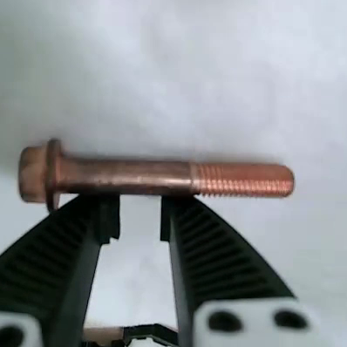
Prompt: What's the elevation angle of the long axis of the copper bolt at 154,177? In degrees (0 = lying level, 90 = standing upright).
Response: 4 degrees.

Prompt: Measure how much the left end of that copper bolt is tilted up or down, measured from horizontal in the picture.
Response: Up by 2 degrees.

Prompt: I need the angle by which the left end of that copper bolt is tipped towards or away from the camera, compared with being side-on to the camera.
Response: Towards the camera by 9 degrees.

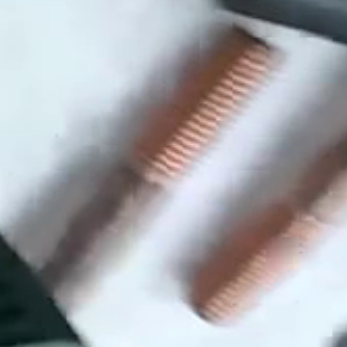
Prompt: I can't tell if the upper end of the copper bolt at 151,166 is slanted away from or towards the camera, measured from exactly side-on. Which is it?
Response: Towards the camera.

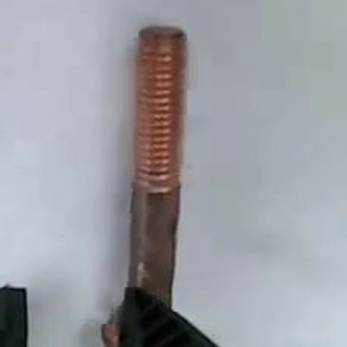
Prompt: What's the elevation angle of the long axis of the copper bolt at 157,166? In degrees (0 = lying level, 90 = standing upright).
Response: 3 degrees.

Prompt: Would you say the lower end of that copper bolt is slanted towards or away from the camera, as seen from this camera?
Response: Away from the camera.

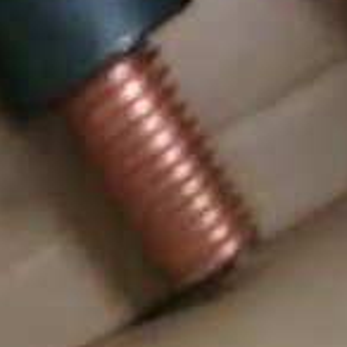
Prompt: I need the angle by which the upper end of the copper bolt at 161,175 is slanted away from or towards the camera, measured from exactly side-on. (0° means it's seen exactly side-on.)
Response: Towards the camera by 3 degrees.

